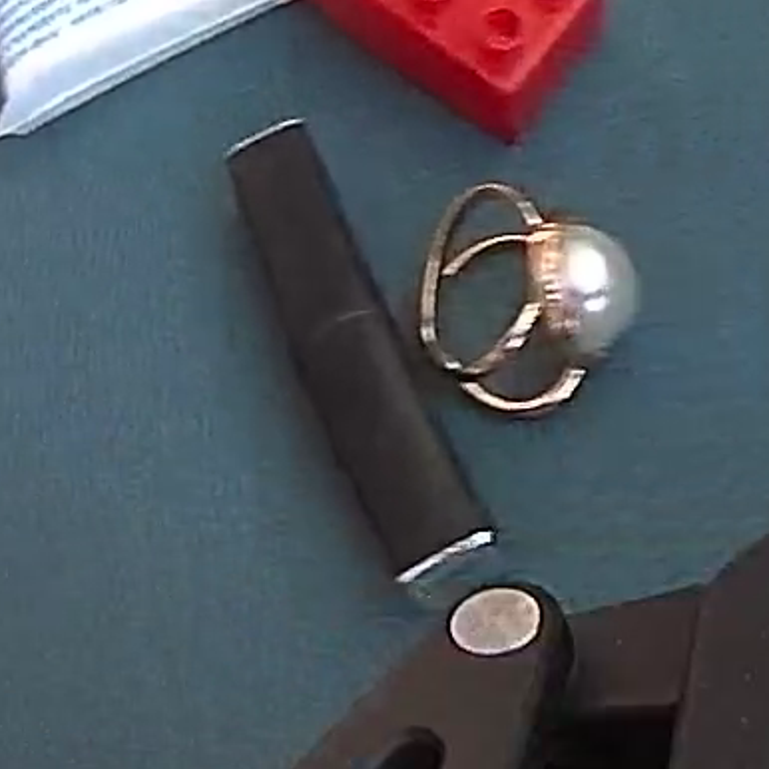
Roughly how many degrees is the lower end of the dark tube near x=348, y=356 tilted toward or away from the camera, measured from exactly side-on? Toward the camera by 31°.
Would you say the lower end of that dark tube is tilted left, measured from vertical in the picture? No.
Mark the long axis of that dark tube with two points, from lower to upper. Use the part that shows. x=450, y=572 and x=266, y=130
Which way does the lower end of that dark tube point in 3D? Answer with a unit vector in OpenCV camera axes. x=0.36, y=0.81, z=-0.47
